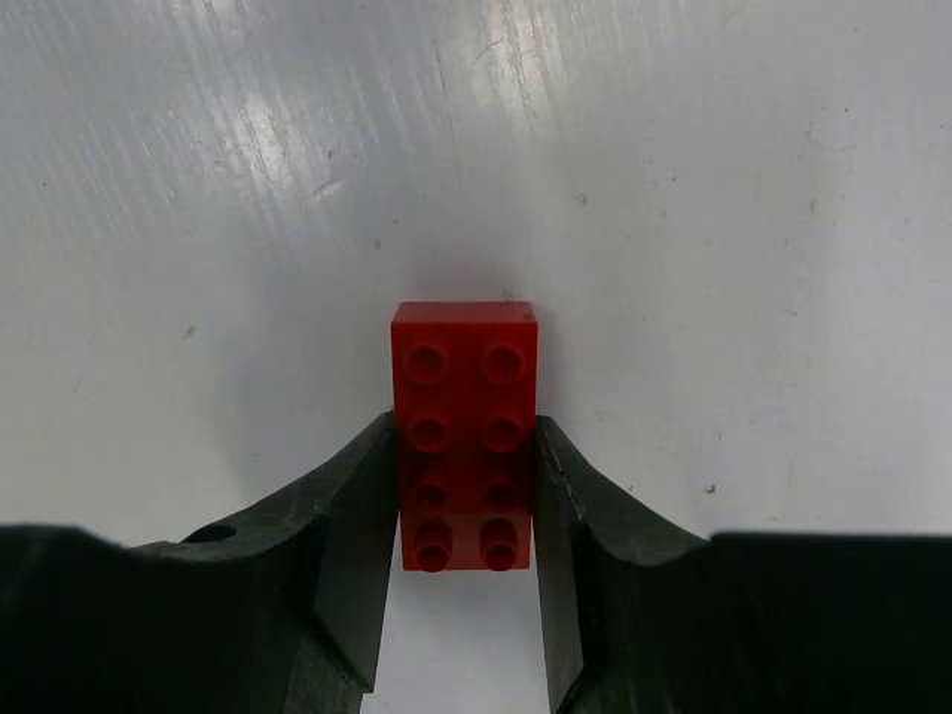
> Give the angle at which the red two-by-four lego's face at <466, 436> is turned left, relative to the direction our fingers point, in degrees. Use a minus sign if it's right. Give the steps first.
Normal (right, down, forward): x=0.00, y=0.34, z=-0.94
Fingers: x=0.02, y=-0.77, z=0.64
Result: -2
